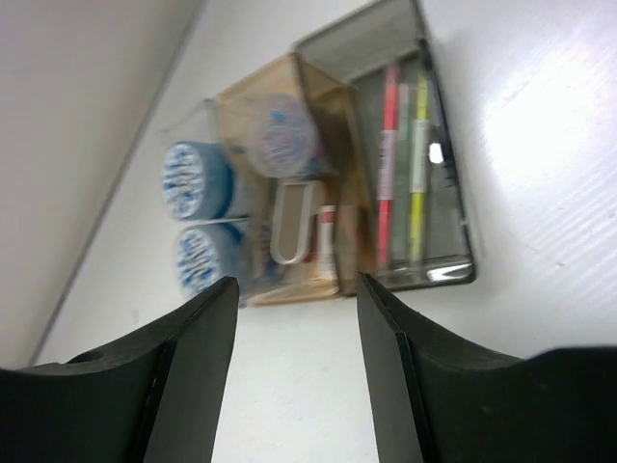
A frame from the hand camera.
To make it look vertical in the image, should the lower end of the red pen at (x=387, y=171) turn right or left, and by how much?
turn it right by 3 deg
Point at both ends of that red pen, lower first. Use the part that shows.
(x=382, y=269) and (x=392, y=65)
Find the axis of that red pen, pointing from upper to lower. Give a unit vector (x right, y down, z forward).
(-0.04, 1.00, 0.06)
